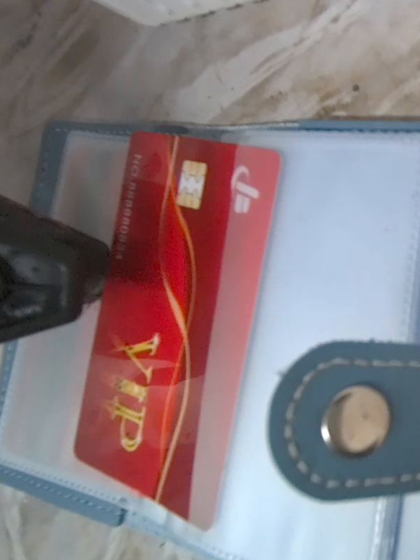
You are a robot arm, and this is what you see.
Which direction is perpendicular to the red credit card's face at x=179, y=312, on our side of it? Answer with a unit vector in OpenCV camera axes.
x=-0.76, y=-0.06, z=-0.65
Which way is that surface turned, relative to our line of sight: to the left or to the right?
To the left
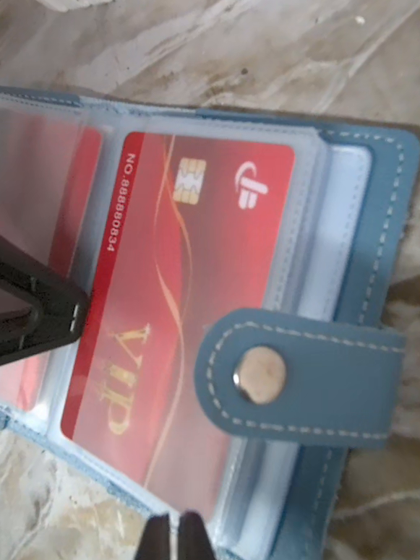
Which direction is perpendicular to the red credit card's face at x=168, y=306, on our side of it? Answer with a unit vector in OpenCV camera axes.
x=-0.44, y=-0.06, z=-0.89
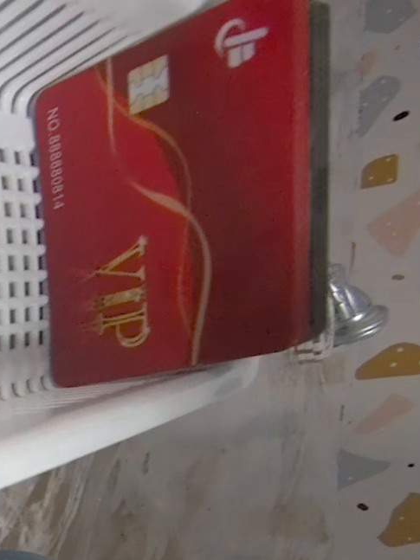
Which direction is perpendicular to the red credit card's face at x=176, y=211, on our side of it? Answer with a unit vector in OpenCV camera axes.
x=-0.07, y=-0.05, z=-1.00
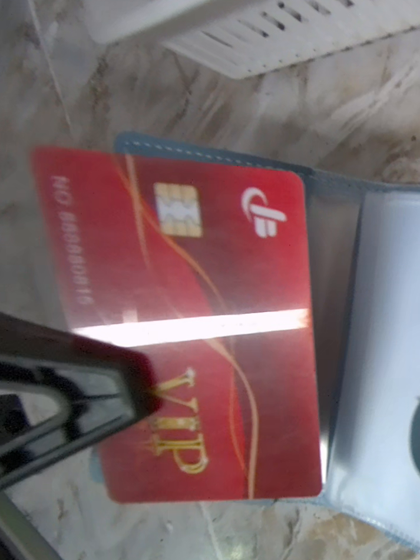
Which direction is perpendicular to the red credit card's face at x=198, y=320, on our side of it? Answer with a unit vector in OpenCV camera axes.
x=-0.42, y=0.16, z=-0.89
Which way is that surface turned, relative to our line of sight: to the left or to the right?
To the left
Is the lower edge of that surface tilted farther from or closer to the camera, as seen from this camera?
Farther from the camera
